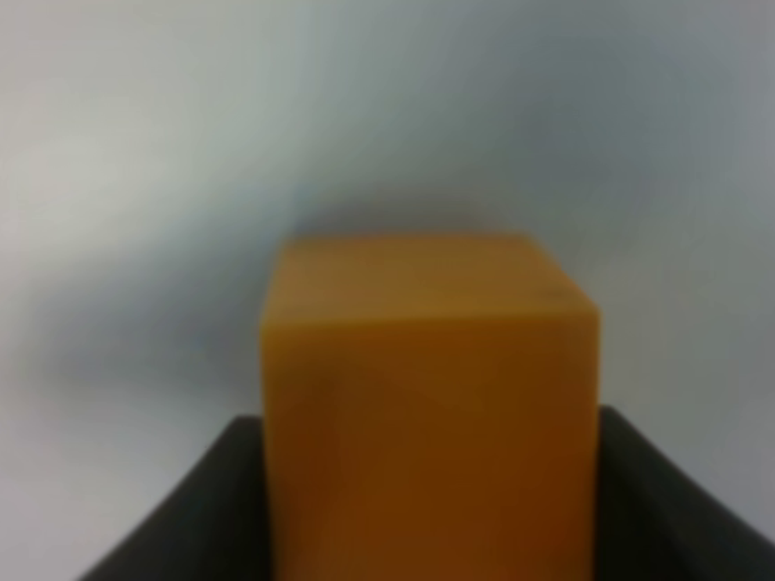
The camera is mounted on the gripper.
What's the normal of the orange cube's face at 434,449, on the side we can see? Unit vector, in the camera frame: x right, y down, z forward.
(0.12, 0.23, -0.97)

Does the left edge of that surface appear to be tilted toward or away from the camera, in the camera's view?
toward

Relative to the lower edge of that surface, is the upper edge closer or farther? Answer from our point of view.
closer

